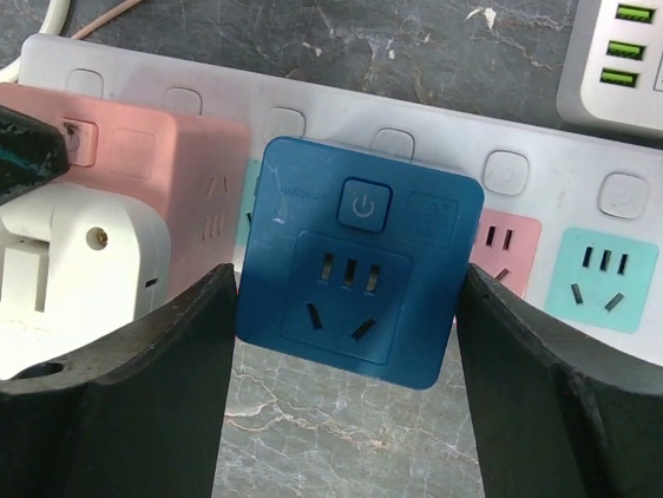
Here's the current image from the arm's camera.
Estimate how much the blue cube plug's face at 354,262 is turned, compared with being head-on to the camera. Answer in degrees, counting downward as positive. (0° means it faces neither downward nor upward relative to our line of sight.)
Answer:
13
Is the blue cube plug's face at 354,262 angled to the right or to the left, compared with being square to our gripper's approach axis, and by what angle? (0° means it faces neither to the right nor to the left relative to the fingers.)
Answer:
Left by 10 degrees.
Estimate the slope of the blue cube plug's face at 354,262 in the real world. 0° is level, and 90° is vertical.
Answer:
1 degree.
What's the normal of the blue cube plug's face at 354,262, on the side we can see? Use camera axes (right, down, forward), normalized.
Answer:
[-0.17, 0.19, -0.97]
